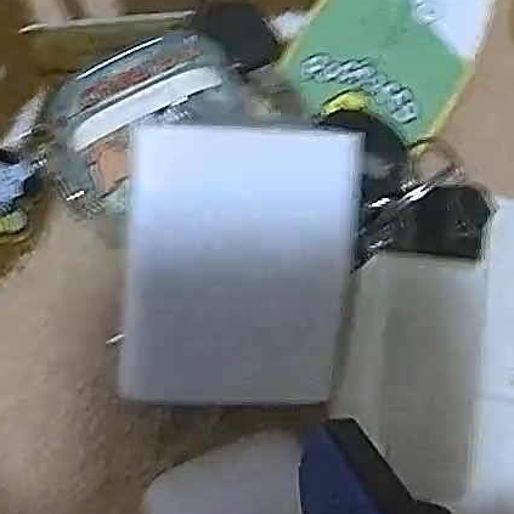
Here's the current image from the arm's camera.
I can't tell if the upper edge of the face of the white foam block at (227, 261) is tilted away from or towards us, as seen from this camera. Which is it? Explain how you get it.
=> Normal (right, down, forward): [0.16, 0.20, -0.97]
Result: Towards
